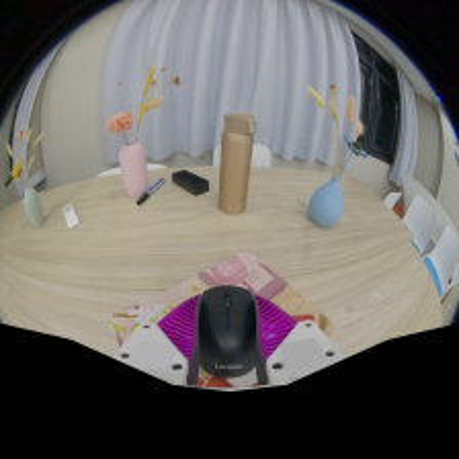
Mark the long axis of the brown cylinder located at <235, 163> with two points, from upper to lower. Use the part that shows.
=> <240, 112> and <231, 214>
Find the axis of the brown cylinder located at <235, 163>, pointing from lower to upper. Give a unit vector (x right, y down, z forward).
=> [0.07, -0.77, -0.63]
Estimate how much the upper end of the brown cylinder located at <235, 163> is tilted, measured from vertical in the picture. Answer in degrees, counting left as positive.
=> -5
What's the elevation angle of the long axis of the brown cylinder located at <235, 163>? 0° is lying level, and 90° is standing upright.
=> 89 degrees.
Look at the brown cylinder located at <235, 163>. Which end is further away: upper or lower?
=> Lower.
